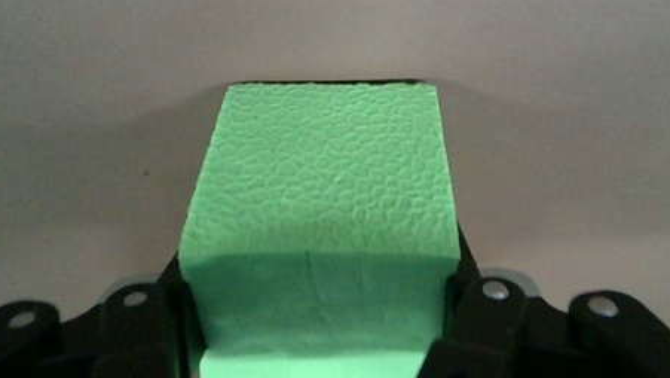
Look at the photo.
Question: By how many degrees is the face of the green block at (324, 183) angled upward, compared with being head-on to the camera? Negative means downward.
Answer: 44

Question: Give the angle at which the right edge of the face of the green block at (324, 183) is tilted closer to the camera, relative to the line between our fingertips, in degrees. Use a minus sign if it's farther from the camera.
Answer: -2

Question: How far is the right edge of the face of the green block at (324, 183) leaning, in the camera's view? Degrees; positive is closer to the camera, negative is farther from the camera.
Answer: 1

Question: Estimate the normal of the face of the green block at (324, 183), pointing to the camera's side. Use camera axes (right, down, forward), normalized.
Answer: (-0.01, -0.68, -0.73)

